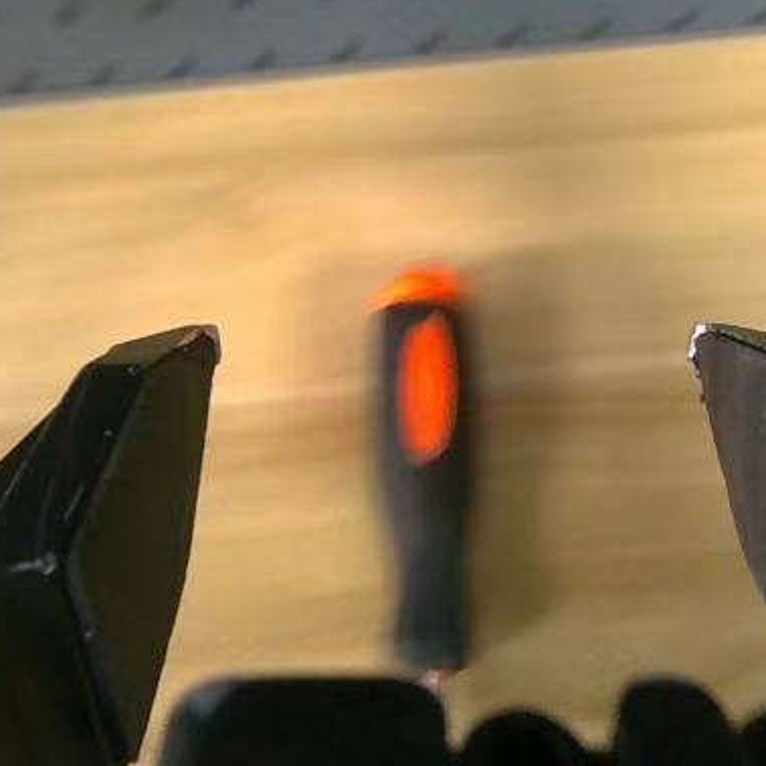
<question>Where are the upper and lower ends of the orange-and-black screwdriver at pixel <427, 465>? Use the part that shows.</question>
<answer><419, 267> and <436, 684></answer>
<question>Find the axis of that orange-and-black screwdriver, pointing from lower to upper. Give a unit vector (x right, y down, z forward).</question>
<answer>[-0.02, -0.98, 0.21]</answer>
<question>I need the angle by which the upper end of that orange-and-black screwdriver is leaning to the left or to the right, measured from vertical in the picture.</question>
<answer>2° to the left</answer>
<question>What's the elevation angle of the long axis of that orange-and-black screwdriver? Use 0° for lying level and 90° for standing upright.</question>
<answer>8°</answer>
